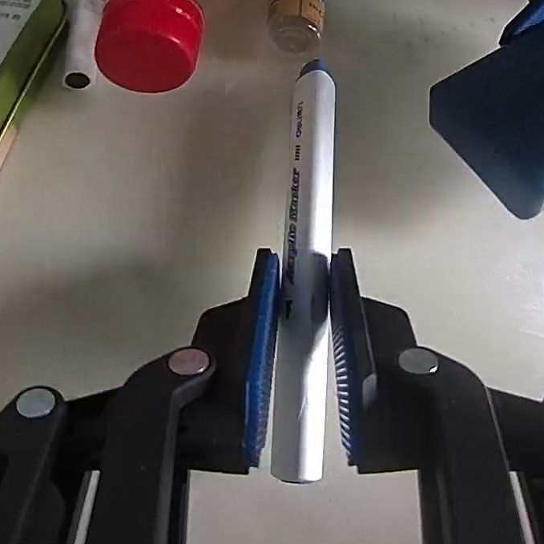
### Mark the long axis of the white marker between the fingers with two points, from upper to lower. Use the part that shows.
(317,59) and (296,482)

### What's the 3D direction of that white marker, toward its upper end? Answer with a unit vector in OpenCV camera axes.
x=0.08, y=-0.96, z=0.27

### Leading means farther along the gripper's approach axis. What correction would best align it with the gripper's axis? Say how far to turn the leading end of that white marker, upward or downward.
turn it down by 45 degrees

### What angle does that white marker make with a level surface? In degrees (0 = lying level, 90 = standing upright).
1 degree

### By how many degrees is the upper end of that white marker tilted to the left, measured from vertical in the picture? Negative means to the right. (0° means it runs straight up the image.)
-3

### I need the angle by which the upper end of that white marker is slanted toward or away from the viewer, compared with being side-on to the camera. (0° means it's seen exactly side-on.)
away by 20 degrees

